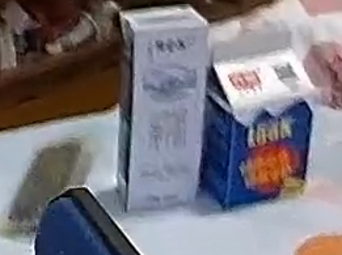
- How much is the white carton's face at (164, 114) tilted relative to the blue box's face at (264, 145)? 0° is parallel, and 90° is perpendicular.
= 9 deg.
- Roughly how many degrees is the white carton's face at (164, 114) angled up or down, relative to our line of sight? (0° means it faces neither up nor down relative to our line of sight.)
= Down by 22 deg.
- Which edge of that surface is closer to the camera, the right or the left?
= The left edge.
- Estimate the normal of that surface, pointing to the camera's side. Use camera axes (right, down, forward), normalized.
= x=0.30, y=0.37, z=-0.88
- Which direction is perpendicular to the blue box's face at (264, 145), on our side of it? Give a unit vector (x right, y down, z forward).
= x=0.44, y=0.34, z=-0.83
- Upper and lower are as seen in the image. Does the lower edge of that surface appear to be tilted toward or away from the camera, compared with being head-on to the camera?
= Away from the camera.
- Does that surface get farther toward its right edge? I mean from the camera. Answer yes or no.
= Yes.
